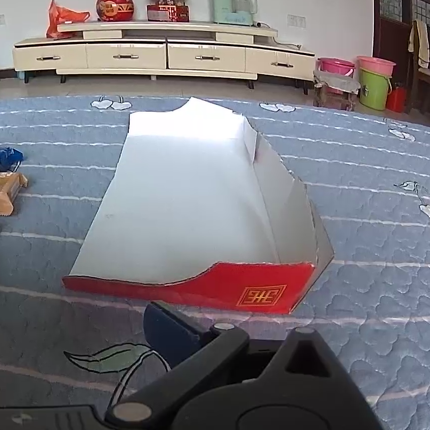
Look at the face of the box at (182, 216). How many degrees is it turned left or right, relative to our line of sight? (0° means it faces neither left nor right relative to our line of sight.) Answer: 7 degrees right.
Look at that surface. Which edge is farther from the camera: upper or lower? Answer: The upper edge.
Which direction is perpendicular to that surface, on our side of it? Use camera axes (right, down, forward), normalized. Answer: x=0.11, y=-0.84, z=-0.52
